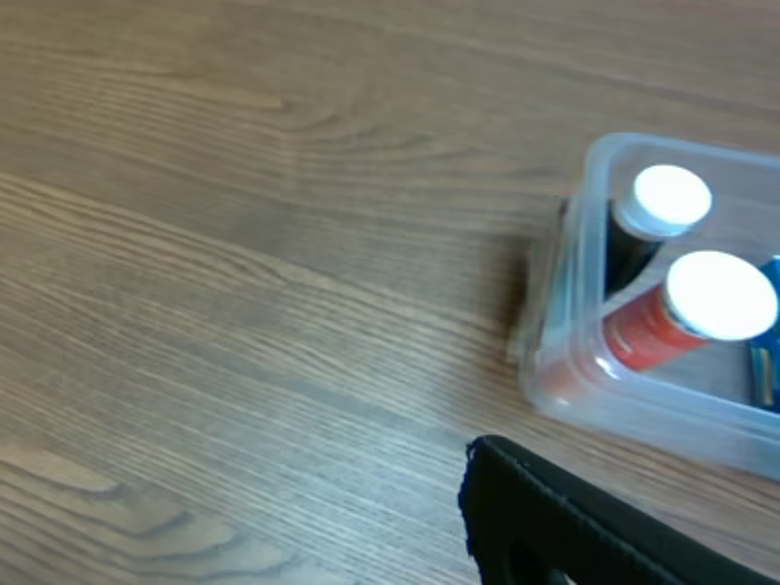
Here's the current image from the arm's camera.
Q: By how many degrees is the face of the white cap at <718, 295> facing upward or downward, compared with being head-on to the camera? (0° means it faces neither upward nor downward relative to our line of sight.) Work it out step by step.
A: Normal (right, down, forward): x=0.16, y=-0.27, z=-0.95
Result: upward by 19 degrees
